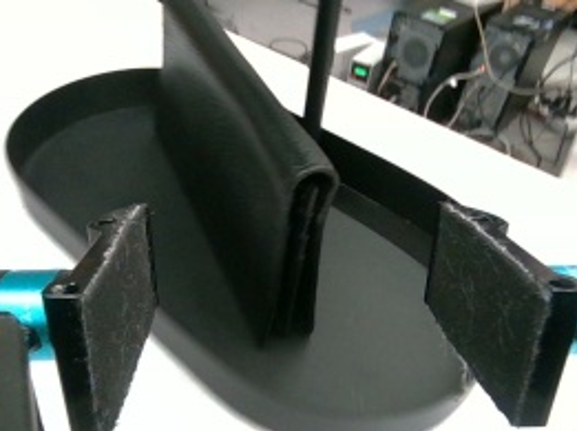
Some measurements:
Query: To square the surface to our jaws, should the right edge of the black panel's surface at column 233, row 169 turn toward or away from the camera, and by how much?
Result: Turn it away from the camera by 67°
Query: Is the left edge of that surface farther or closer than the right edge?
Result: Farther
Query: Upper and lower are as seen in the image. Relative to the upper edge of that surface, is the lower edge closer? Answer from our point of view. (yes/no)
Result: No
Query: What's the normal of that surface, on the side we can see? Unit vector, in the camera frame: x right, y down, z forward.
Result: x=-0.89, y=0.14, z=-0.43
